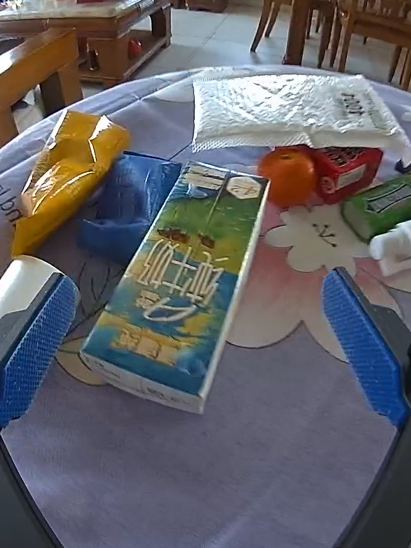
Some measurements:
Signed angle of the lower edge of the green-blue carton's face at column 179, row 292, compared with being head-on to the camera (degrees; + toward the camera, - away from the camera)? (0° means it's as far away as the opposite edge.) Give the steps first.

Normal (right, down, forward): [0.03, -0.51, -0.86]
Result: 28

